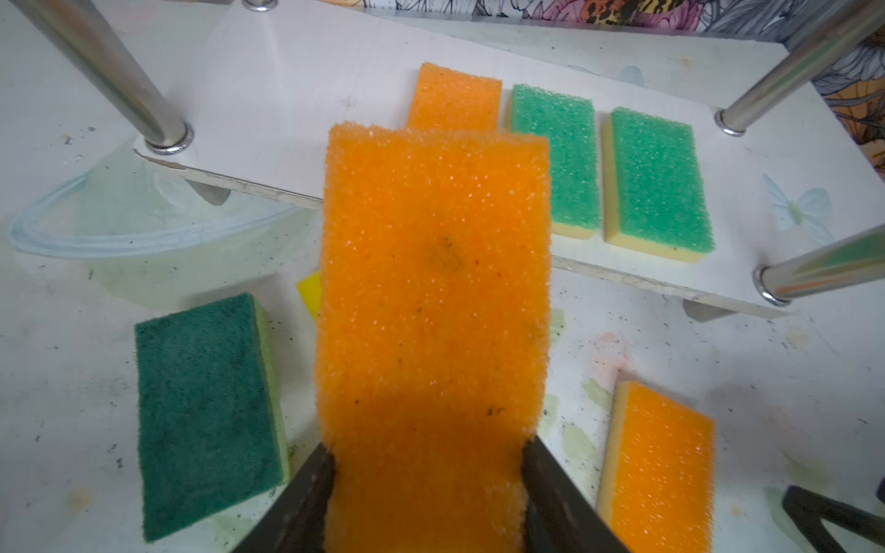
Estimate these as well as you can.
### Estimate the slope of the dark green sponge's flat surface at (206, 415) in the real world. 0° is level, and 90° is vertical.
1°

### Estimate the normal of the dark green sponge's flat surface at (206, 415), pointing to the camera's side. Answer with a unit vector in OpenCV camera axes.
x=0.16, y=-0.38, z=-0.91

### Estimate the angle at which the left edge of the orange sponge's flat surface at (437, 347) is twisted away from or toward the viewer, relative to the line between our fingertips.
toward by 2°

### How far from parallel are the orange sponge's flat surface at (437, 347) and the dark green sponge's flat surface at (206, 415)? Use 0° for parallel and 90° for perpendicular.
17°

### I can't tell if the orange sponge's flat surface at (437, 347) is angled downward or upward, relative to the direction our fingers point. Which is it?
up

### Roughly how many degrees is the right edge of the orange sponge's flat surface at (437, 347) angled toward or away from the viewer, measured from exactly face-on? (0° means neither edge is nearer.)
away by 3°

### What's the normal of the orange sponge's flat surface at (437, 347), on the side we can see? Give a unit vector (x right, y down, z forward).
x=0.07, y=-0.11, z=-0.99

